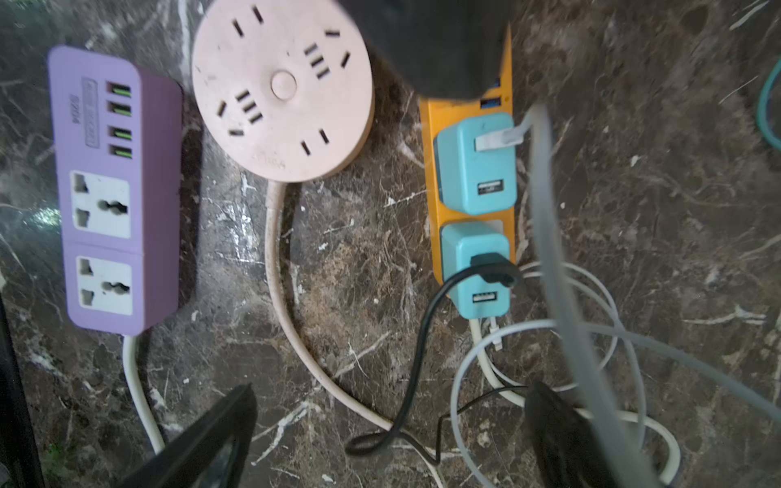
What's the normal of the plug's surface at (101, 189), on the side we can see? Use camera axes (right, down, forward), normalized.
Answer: x=0.03, y=0.24, z=-0.97
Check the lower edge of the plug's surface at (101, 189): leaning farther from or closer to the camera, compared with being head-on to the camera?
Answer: farther from the camera
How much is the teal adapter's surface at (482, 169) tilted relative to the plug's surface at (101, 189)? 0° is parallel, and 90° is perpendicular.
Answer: 1 deg
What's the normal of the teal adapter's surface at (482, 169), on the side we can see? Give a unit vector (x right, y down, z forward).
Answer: x=0.04, y=0.23, z=-0.97
